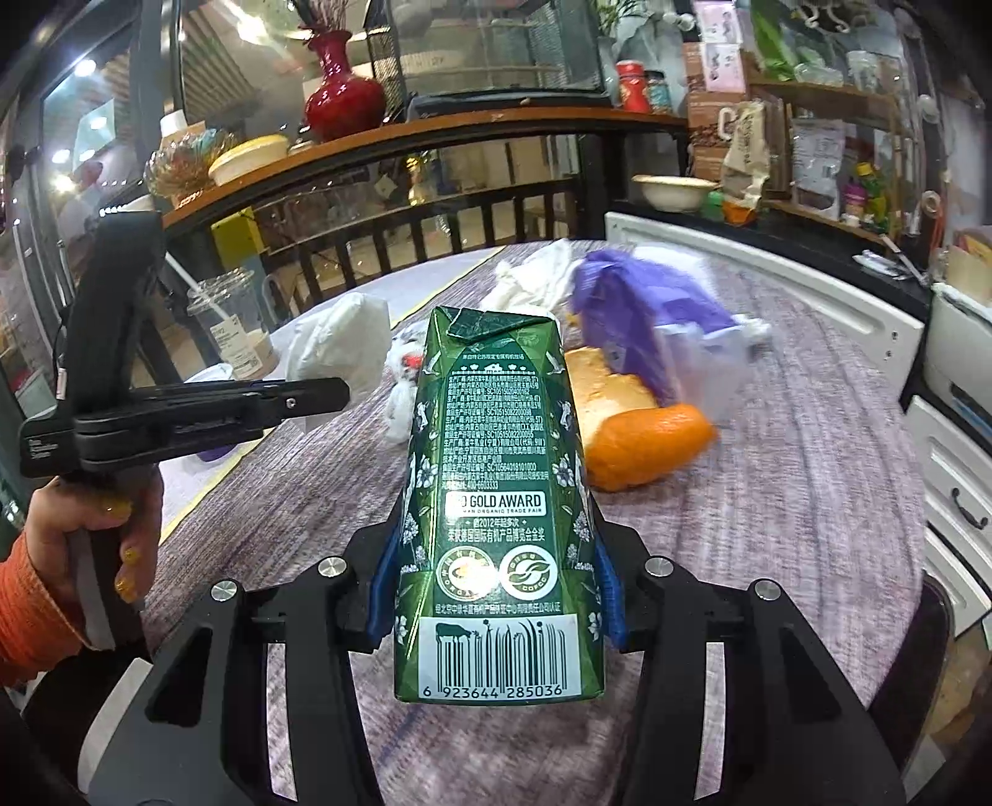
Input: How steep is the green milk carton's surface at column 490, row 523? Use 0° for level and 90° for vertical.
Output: 18°.
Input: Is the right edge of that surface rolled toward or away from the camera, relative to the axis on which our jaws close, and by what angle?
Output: Toward by 3°.
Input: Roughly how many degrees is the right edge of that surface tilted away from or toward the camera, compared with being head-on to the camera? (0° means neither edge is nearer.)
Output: Toward by 4°.
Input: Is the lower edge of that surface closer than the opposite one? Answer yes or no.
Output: Yes.
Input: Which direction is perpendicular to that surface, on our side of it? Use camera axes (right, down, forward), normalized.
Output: [-0.05, -0.59, -0.80]
